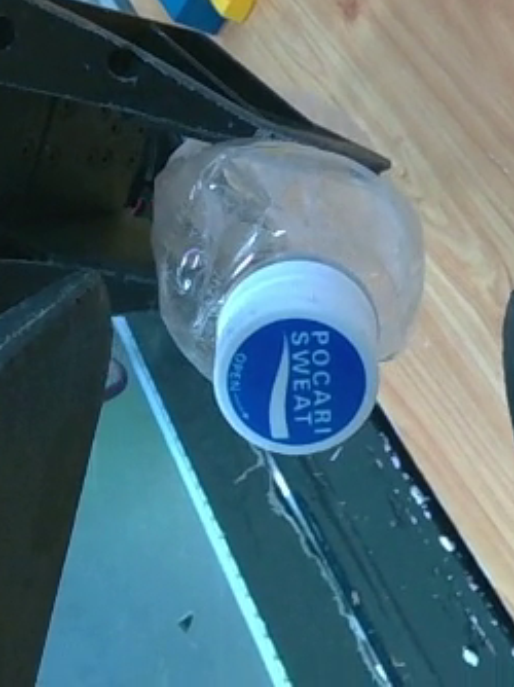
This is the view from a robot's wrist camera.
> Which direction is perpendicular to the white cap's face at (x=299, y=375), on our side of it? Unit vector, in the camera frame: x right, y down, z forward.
(-0.03, 0.28, -0.96)
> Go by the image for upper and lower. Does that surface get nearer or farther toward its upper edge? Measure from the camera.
Nearer
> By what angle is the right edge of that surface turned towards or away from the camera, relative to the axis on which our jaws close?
4 degrees away from the camera
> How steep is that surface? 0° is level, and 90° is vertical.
51 degrees
